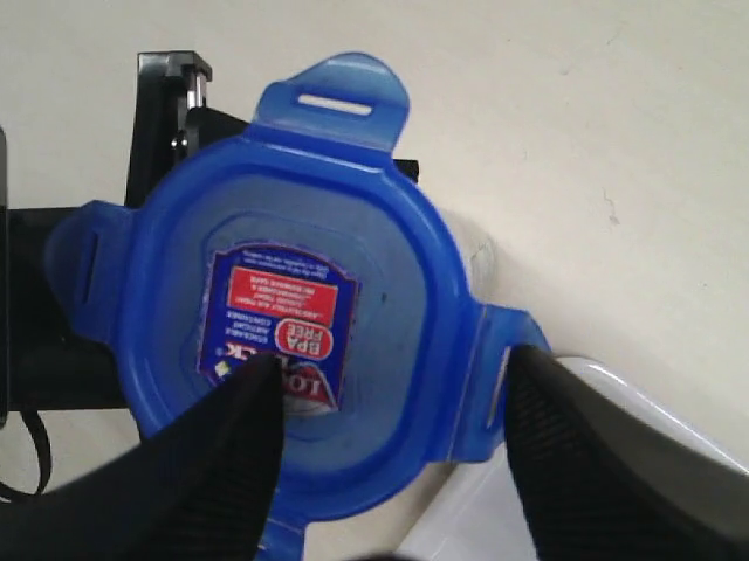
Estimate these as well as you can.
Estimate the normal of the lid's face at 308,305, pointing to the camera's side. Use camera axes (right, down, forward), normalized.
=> x=-0.25, y=0.08, z=-0.97
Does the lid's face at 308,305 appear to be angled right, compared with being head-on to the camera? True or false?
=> False.
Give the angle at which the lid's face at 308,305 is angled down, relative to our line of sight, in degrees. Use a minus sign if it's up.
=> 8
